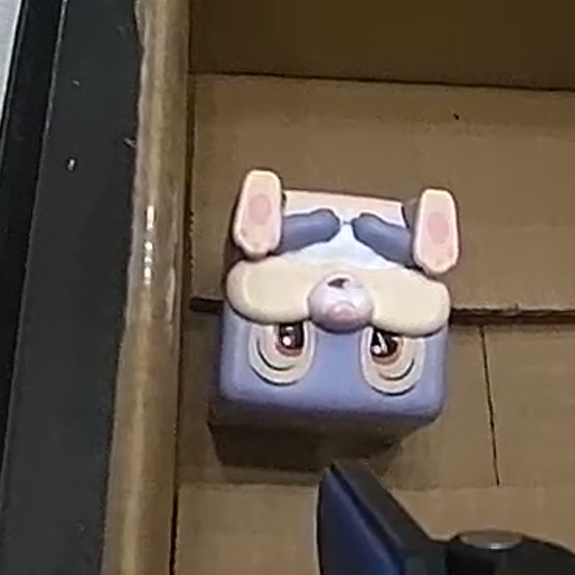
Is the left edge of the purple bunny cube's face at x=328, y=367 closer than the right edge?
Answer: Yep
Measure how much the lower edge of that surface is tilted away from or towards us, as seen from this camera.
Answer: Towards us by 9°
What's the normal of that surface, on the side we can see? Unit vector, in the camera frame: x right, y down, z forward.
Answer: [0.12, -0.22, -0.97]
